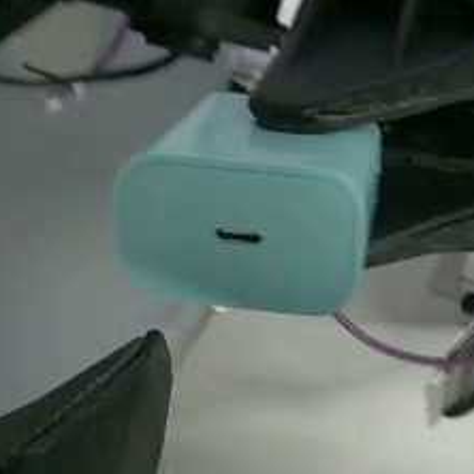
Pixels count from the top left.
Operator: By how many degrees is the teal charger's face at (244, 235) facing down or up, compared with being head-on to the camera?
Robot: Down by 25 deg
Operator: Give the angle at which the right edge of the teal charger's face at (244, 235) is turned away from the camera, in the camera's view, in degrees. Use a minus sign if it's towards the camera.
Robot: -11
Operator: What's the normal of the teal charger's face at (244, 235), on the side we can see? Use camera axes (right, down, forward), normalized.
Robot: x=-0.18, y=0.42, z=-0.89
